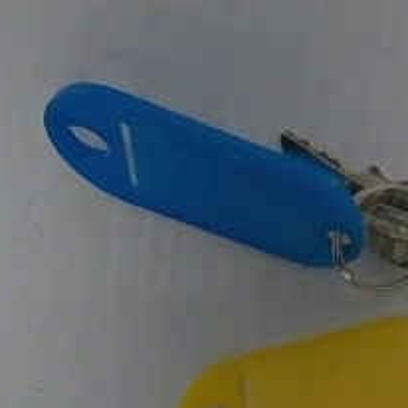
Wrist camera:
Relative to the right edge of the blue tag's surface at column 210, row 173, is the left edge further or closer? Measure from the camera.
Further
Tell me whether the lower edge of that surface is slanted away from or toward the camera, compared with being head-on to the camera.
Away from the camera
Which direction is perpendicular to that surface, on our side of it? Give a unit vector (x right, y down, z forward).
x=-0.37, y=0.60, z=-0.71
